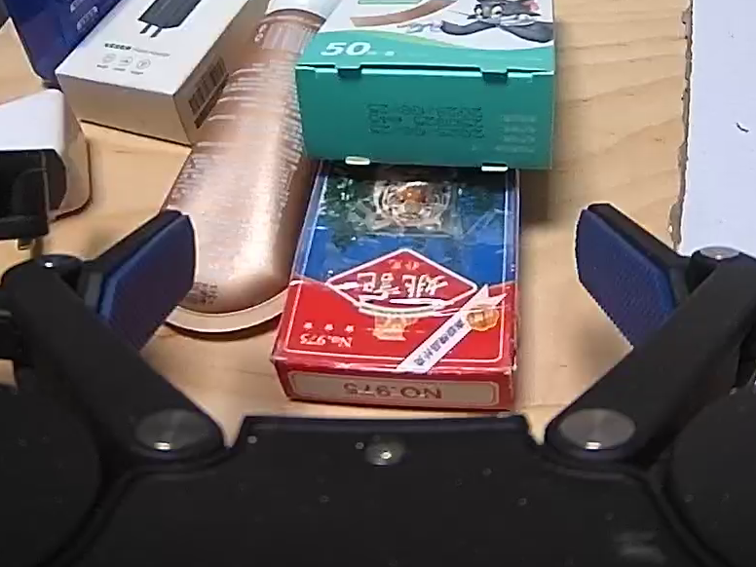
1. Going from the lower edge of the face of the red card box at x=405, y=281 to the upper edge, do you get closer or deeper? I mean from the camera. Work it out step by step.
Normal (right, down, forward): x=-0.14, y=-0.54, z=-0.83
Result: Deeper.
